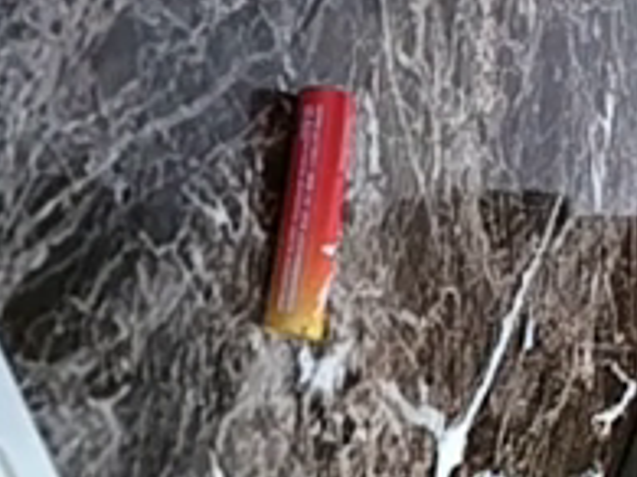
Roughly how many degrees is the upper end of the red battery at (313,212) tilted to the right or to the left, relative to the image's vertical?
9° right

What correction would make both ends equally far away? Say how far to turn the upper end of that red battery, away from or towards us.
turn it 15° towards us

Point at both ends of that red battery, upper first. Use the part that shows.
(331,88) and (291,336)

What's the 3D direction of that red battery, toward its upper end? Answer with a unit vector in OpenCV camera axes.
x=0.17, y=-0.96, z=0.23

